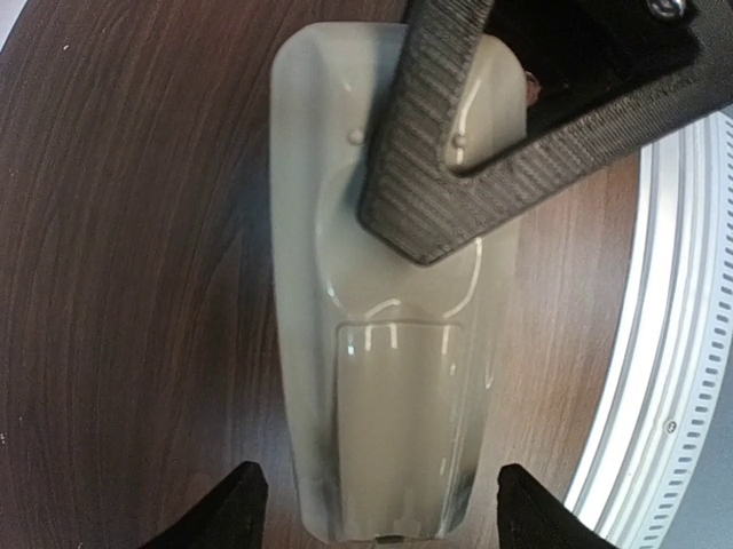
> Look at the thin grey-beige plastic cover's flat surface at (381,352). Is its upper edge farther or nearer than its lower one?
Nearer
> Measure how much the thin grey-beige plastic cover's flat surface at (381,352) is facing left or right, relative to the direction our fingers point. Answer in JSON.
{"direction": "right", "degrees": 1}
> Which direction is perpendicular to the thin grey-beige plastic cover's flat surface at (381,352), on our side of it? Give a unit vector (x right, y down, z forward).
(-0.01, 0.23, -0.97)
